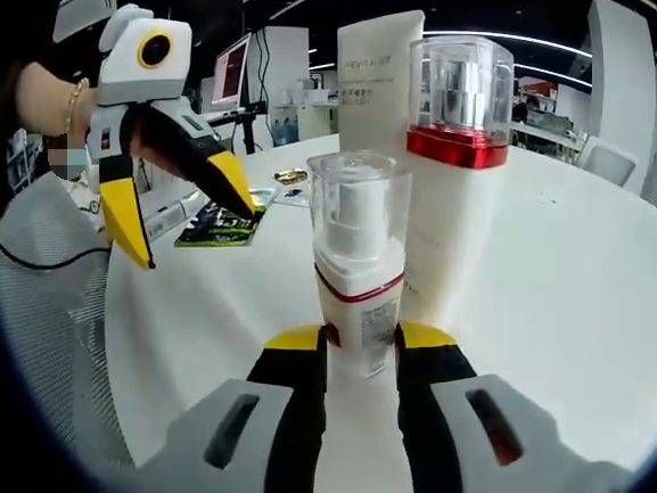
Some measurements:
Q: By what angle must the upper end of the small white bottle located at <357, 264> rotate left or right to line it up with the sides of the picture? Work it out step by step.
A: Ends: upper <351, 151>; lower <362, 376>
Result: turn it 3 degrees right
